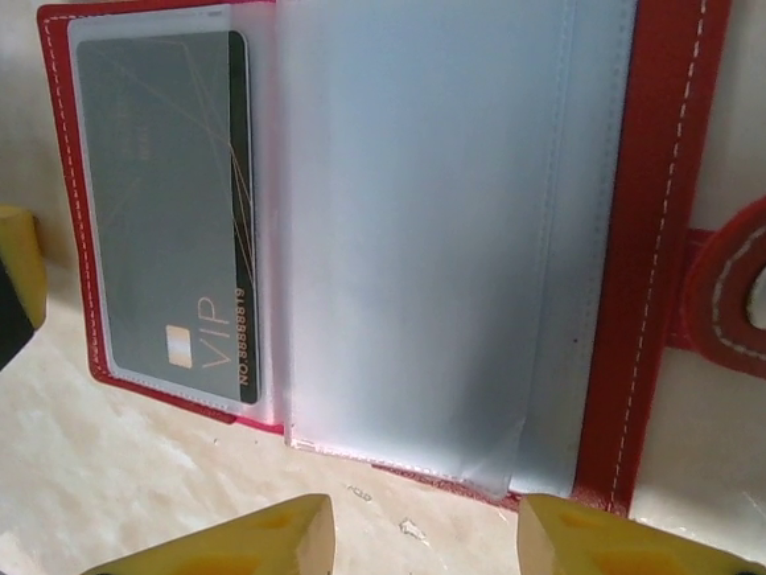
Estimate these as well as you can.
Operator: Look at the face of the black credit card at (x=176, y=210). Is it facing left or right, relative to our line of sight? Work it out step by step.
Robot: Normal (right, down, forward): x=-0.47, y=0.14, z=-0.87
Result: left
